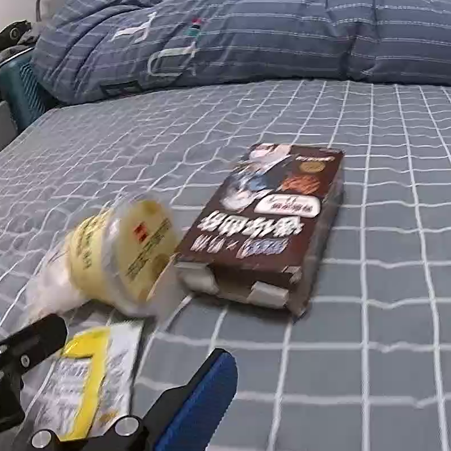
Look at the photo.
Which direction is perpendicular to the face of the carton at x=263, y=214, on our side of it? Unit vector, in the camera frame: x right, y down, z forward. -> (-0.26, -0.75, -0.61)
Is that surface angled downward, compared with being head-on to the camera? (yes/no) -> no
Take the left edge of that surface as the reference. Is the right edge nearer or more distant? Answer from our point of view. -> nearer
